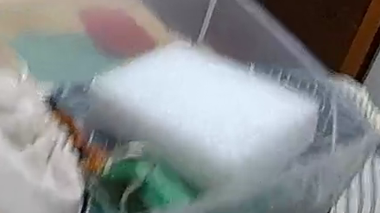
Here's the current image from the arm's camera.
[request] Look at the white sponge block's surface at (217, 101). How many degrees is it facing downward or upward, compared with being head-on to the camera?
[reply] Upward by 53 degrees
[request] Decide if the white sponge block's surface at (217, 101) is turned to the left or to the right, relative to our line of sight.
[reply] To the right
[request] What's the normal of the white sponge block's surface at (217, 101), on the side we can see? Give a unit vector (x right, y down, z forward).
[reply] [0.12, -0.78, -0.61]
